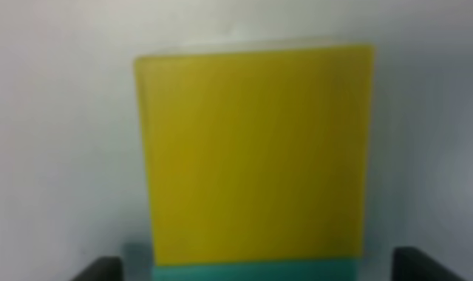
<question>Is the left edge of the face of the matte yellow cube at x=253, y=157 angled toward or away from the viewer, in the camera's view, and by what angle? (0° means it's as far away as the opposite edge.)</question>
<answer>4° toward</answer>
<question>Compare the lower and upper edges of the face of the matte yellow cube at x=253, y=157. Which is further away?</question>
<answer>lower</answer>
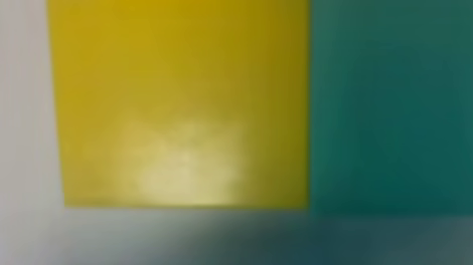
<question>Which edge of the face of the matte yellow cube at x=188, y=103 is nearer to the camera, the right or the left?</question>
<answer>right</answer>
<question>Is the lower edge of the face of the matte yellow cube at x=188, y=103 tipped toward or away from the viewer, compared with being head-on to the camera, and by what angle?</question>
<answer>0°</answer>
